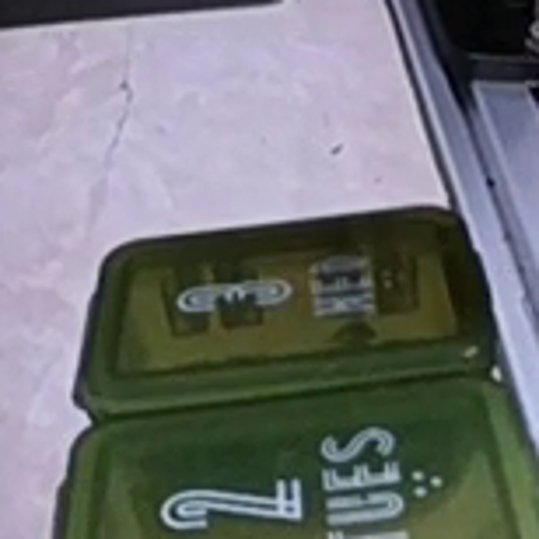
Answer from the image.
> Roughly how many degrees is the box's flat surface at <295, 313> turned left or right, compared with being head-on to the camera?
Left by 10°
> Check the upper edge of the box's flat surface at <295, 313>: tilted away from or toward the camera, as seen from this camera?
Away from the camera
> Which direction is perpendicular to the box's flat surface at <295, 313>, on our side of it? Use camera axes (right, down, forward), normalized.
x=-0.13, y=-0.76, z=-0.64
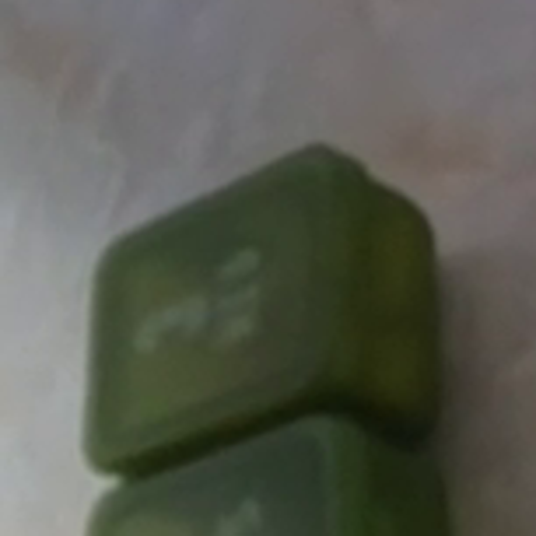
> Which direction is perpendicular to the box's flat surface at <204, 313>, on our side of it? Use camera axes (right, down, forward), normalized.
x=-0.73, y=-0.30, z=-0.62
